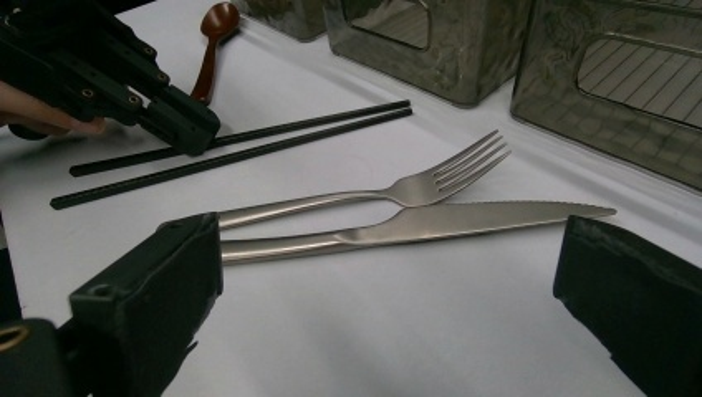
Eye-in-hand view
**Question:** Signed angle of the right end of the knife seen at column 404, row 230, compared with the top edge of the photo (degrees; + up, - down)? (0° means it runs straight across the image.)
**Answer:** 8

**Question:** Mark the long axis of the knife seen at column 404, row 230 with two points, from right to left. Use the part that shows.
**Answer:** column 612, row 199 and column 222, row 256

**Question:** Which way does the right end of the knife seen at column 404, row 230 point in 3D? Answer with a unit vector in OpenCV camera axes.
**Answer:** [0.99, -0.15, -0.07]

